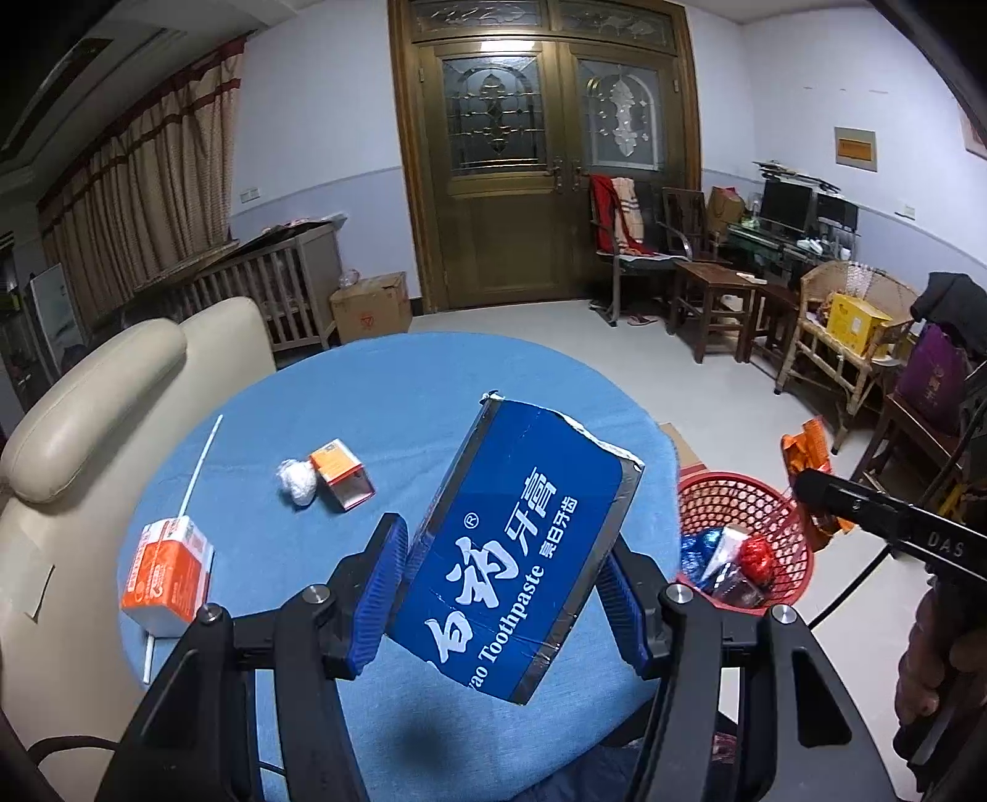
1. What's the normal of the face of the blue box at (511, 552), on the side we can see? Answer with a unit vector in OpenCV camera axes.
x=-0.26, y=-0.38, z=-0.89
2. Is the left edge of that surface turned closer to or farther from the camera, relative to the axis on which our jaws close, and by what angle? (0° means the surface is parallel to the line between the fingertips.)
farther from the camera by 16°
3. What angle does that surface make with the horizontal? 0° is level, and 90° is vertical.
34°
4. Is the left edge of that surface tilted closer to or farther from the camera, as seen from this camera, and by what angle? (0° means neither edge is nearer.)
farther from the camera by 12°
